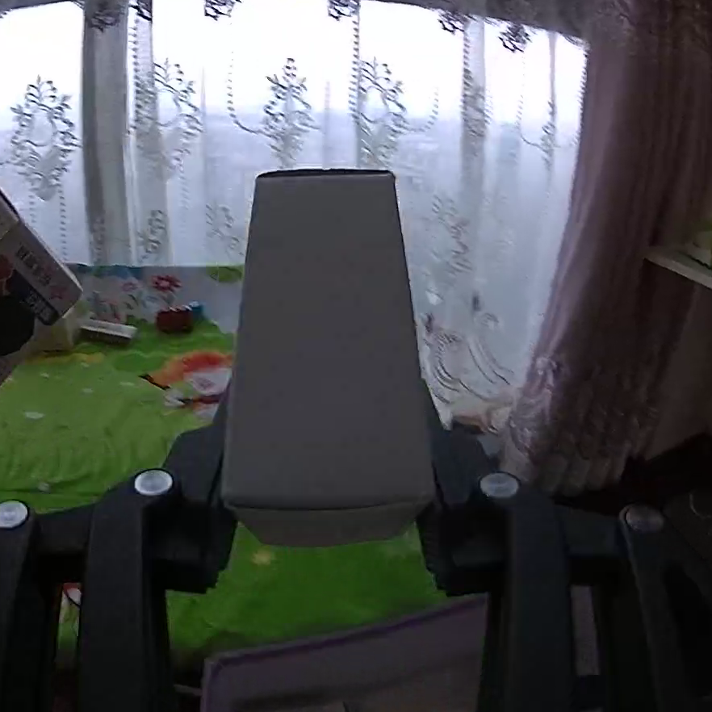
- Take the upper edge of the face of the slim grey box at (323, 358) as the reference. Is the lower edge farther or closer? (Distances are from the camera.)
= Closer
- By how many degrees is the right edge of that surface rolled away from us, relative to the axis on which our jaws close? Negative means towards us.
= -1
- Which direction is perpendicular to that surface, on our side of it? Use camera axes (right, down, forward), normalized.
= [0.03, -0.46, -0.89]
